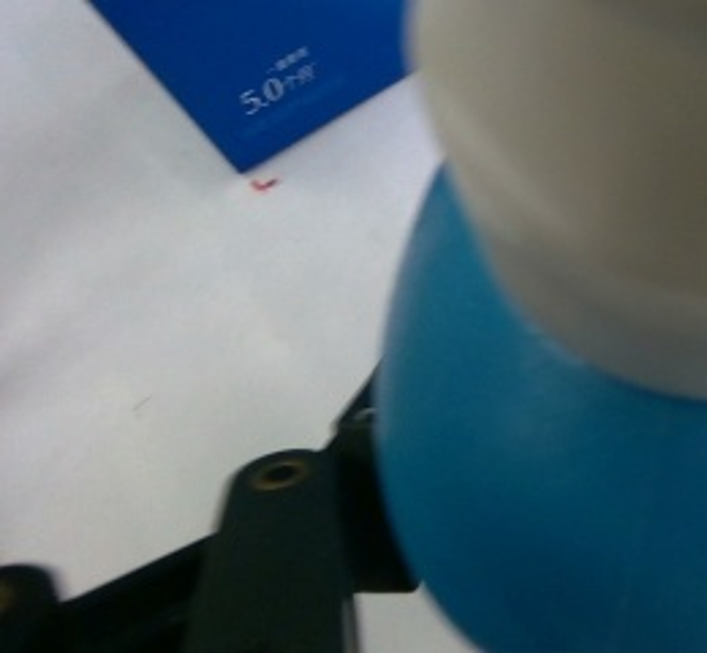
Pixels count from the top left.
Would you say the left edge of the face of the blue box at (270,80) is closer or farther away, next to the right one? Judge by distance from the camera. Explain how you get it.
Normal (right, down, forward): (0.48, 0.69, -0.54)
Result: Closer
